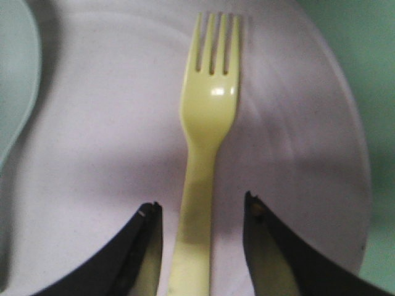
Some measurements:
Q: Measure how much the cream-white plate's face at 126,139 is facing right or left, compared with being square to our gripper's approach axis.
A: left by 1°
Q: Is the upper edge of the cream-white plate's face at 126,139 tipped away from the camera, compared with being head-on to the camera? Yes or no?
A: no
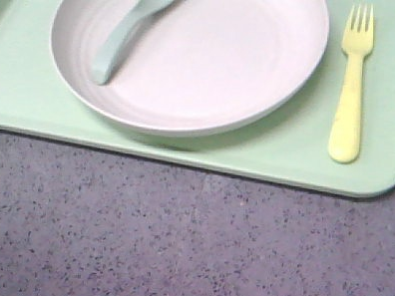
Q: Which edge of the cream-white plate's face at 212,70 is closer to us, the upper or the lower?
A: lower
